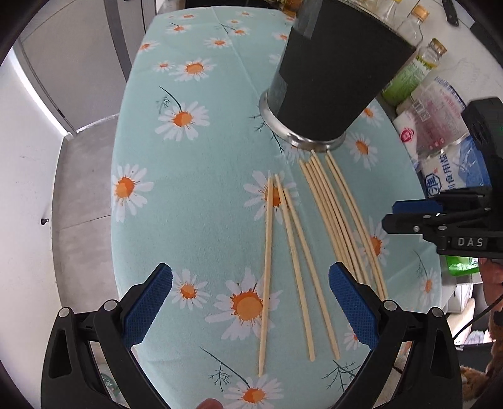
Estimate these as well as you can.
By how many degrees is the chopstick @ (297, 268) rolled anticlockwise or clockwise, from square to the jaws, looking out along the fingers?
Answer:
12 deg anticlockwise.
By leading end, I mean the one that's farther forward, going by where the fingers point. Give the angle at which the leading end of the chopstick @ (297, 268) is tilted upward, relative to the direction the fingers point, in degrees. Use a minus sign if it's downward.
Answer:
61
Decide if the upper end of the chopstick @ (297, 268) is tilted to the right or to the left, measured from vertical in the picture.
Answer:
To the left.
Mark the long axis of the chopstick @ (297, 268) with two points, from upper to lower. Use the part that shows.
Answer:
(276, 174) and (312, 361)
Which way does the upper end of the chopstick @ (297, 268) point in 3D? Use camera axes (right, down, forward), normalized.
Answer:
[-0.19, -0.95, 0.26]
